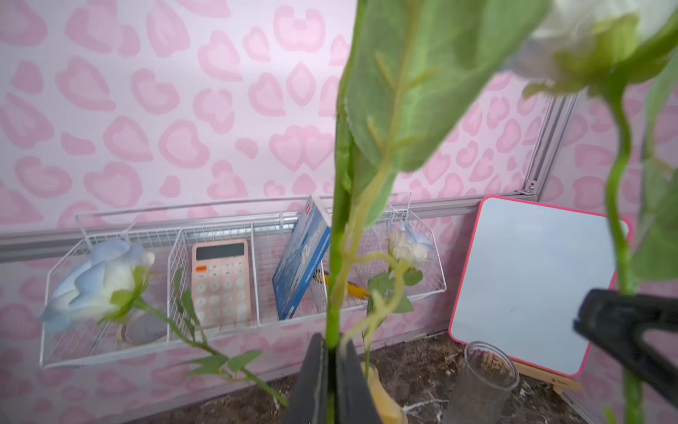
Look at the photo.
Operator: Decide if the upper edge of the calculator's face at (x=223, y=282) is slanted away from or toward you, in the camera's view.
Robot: away
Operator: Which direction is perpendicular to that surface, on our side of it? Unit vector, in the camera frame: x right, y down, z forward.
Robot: [0.25, -0.43, -0.86]
